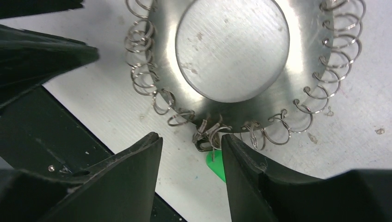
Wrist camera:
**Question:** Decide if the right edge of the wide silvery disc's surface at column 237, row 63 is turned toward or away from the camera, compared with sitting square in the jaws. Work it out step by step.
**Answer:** Normal (right, down, forward): [-0.24, 0.30, -0.92]
Line between the fingertips: [1.00, 0.00, 0.01]
Result: toward

